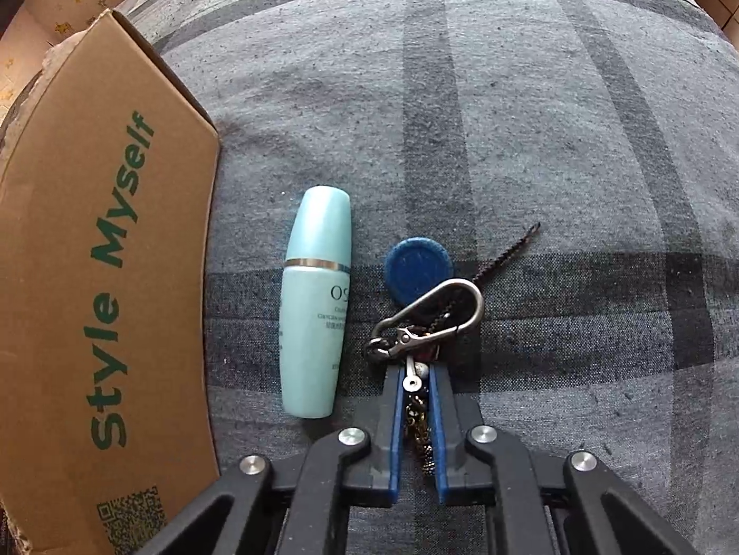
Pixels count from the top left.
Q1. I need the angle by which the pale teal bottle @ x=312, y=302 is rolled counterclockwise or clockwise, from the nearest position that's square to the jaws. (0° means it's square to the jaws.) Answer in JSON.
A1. {"direction": "clockwise", "degrees": 4}

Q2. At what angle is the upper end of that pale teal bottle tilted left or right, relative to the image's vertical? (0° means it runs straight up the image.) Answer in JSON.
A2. {"direction": "right", "degrees": 5}

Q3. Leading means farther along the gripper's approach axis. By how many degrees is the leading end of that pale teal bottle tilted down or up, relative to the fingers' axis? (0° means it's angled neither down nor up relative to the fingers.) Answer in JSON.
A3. {"direction": "up", "degrees": 68}

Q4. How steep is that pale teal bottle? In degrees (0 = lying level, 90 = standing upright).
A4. 3 deg

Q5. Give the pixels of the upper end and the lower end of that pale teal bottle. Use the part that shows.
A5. x=327, y=185 and x=306, y=418

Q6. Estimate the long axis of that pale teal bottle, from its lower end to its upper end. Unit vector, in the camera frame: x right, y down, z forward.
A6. [0.08, -0.99, 0.15]

